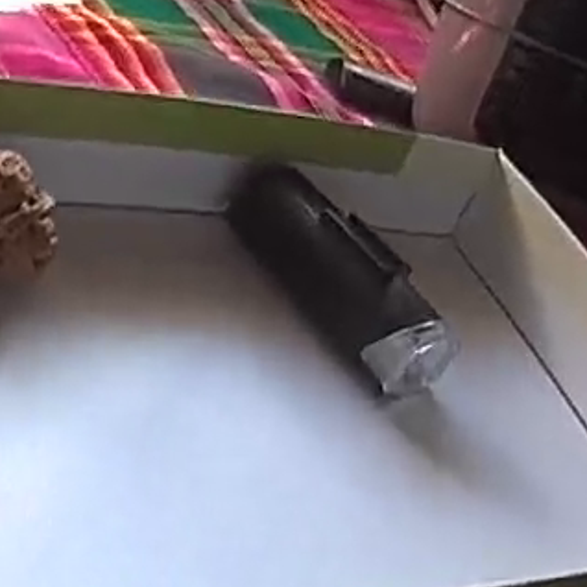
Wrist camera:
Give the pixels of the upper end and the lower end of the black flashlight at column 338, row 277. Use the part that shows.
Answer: column 237, row 175 and column 435, row 382
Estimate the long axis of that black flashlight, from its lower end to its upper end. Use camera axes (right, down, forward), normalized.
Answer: [-0.63, -0.66, 0.41]
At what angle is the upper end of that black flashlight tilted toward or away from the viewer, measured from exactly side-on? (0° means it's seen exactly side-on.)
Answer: away from the viewer by 24 deg
